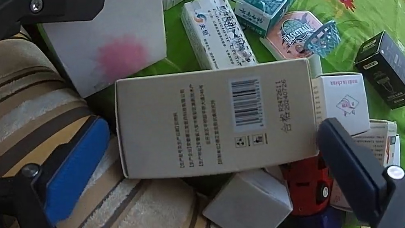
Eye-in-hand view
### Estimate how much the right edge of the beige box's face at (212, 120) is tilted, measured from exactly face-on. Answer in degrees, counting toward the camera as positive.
5

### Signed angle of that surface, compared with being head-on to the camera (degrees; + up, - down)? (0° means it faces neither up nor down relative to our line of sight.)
-8

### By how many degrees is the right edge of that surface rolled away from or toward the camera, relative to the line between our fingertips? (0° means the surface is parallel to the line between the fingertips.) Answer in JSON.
{"direction": "toward", "degrees": 4}

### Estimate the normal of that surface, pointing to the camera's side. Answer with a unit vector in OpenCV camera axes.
(-0.12, 0.11, -0.99)

